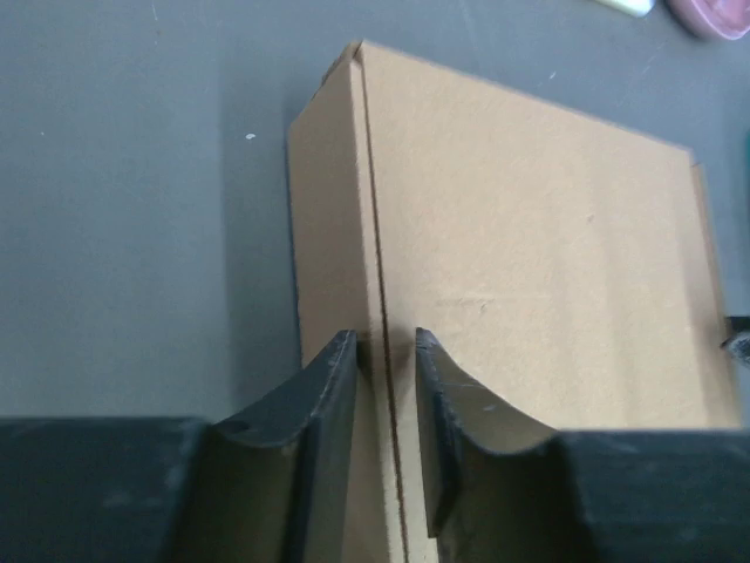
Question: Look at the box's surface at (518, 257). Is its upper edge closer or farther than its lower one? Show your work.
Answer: Normal (right, down, forward): (0.51, -0.15, -0.85)
Result: Farther.

